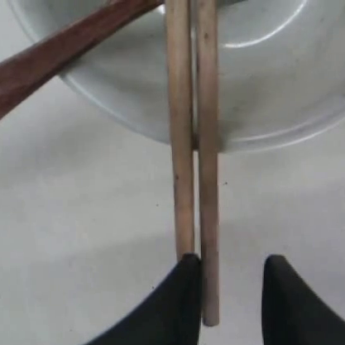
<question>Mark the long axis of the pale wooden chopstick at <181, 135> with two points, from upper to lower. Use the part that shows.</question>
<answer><176, 0> and <186, 259></answer>
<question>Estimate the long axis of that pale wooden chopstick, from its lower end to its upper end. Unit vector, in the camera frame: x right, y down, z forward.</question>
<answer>(-0.04, -0.97, -0.23)</answer>
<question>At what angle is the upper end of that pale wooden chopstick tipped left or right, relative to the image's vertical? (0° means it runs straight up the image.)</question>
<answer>Left by 2 degrees.</answer>
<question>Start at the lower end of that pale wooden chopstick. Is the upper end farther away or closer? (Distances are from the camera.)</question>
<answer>Closer.</answer>
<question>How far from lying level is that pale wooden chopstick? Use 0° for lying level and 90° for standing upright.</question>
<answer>3 degrees.</answer>
